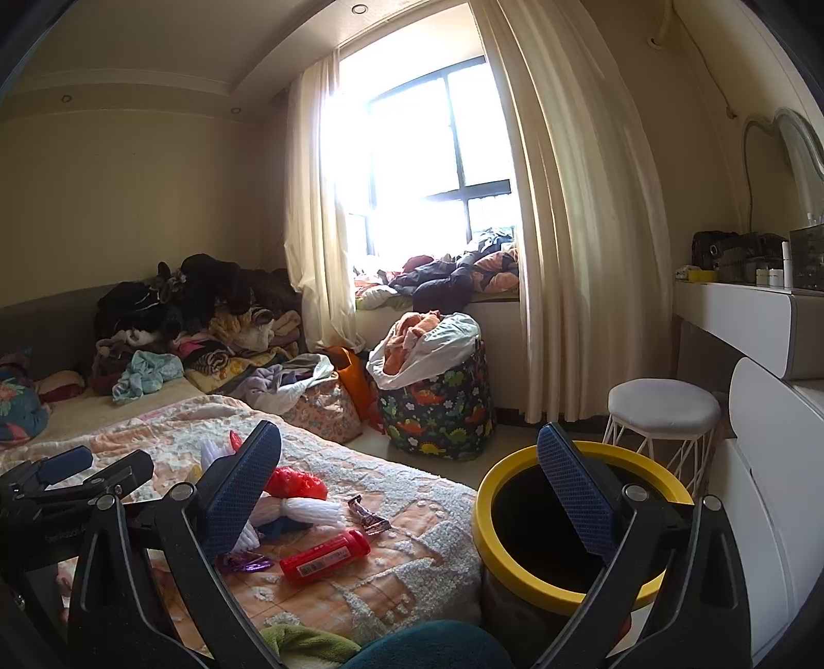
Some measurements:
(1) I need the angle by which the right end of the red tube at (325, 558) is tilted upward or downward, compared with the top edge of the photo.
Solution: Up by 26°
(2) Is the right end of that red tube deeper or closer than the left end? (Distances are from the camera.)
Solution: Deeper
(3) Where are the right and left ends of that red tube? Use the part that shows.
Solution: (365, 537) and (284, 576)
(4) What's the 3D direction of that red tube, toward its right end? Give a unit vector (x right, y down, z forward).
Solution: [0.73, -0.15, 0.66]
